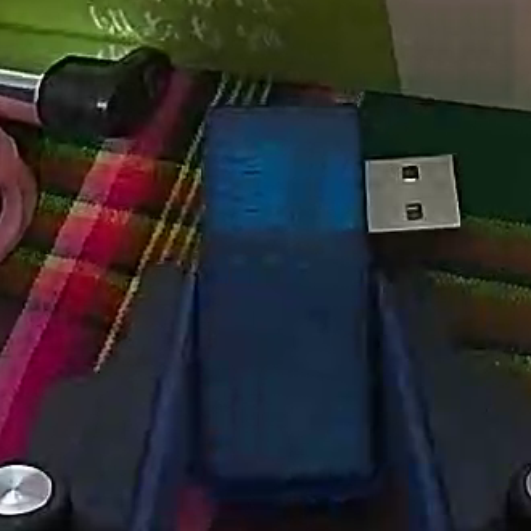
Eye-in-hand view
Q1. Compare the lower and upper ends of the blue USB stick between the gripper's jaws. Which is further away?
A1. upper

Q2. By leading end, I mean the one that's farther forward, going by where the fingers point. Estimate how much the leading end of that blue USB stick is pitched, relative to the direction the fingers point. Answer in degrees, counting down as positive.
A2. -40

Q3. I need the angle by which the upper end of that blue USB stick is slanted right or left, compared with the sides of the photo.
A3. left by 2 deg

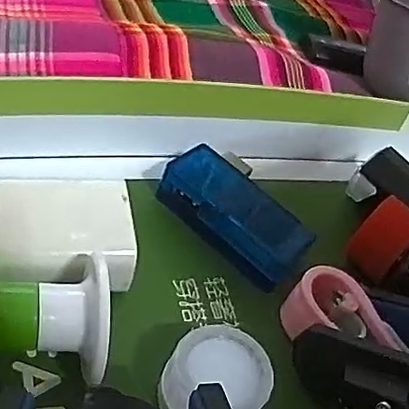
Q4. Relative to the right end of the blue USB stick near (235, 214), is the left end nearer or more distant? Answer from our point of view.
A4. more distant

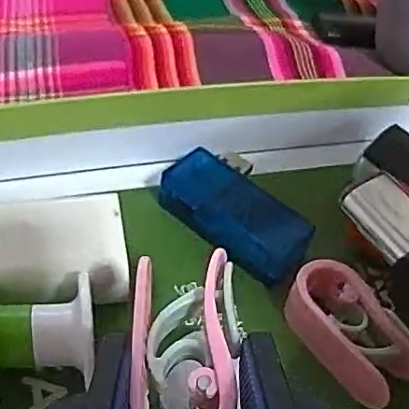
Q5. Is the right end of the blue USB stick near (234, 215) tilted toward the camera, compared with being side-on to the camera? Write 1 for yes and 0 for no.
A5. 1

